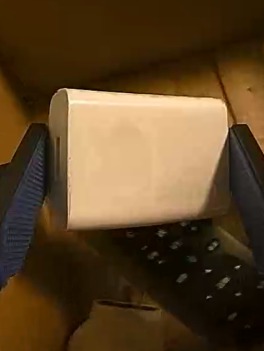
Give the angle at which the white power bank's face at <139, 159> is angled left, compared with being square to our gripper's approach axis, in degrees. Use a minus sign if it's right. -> -23
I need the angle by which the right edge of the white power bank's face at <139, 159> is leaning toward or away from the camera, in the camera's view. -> 20 degrees away
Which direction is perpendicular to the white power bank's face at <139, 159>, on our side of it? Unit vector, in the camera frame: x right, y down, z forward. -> x=0.33, y=0.02, z=-0.94
